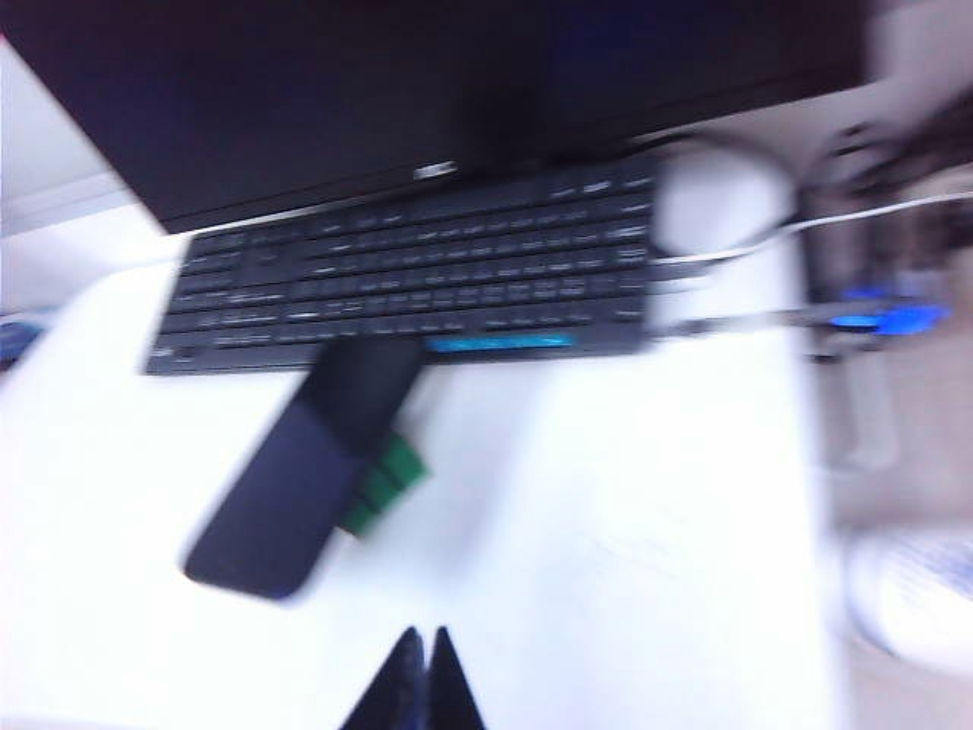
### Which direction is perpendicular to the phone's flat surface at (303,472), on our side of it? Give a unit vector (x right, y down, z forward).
x=-0.34, y=-0.66, z=-0.67

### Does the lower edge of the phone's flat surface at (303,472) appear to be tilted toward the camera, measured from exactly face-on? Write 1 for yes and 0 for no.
1

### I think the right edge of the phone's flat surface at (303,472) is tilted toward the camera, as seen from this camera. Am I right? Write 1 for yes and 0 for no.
1

